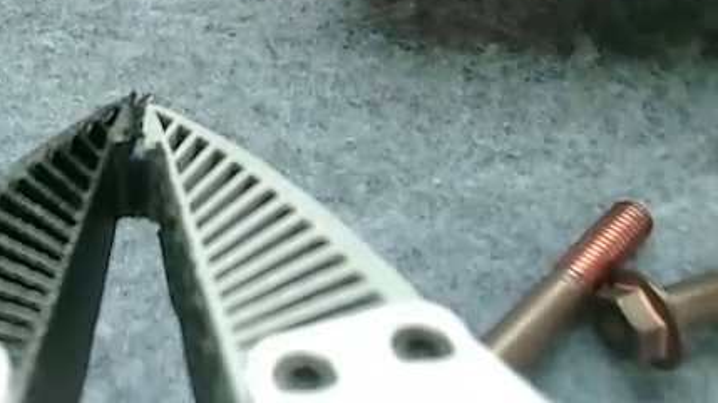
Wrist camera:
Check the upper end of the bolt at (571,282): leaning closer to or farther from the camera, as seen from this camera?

Farther

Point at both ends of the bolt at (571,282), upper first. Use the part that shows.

(643,206) and (501,358)

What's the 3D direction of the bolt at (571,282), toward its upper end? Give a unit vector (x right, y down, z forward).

[0.71, -0.62, 0.34]

